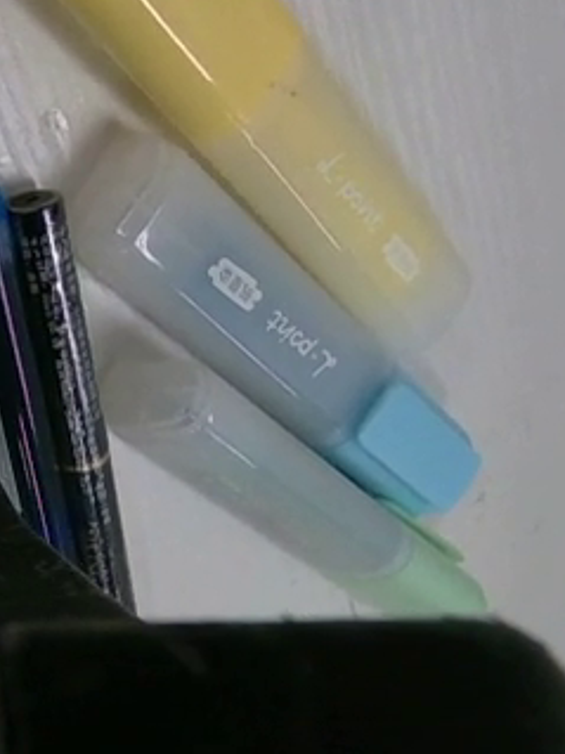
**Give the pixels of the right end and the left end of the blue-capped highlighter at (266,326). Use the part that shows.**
(460,498) and (89,171)

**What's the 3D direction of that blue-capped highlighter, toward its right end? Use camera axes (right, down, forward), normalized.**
(0.53, 0.47, 0.71)

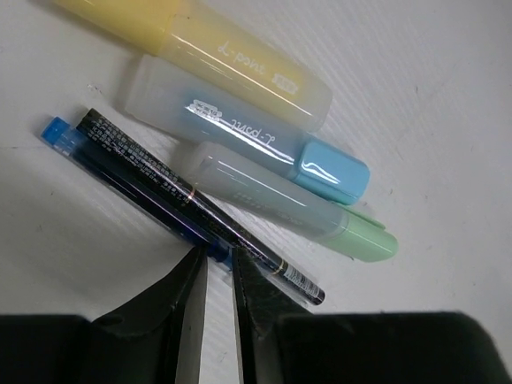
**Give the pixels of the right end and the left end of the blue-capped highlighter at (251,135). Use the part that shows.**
(365,189) and (134,79)

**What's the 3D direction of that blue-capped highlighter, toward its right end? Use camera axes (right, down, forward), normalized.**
(0.83, 0.34, 0.44)

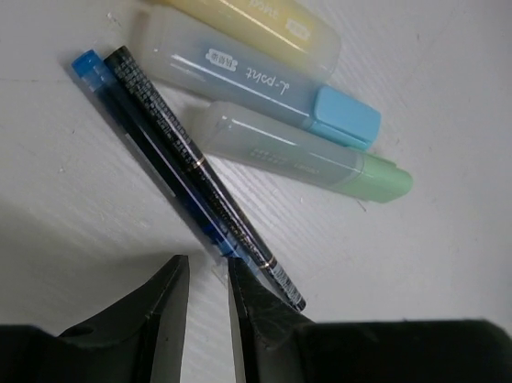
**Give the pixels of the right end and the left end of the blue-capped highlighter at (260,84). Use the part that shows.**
(378,133) and (139,34)

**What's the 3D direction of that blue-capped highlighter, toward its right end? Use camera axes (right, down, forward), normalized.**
(0.83, 0.21, 0.51)

